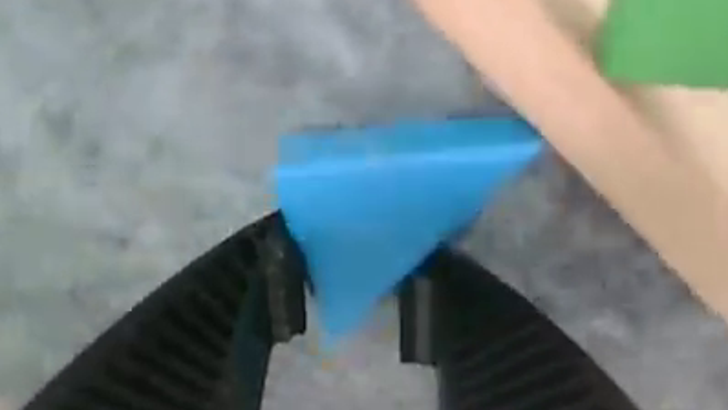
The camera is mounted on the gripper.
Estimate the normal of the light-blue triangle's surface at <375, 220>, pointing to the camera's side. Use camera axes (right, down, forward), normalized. [-0.04, 0.67, -0.74]
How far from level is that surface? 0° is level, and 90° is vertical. 7 degrees
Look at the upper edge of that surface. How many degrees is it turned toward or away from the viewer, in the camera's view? 43 degrees toward
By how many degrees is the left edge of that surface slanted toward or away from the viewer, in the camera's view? 2 degrees away
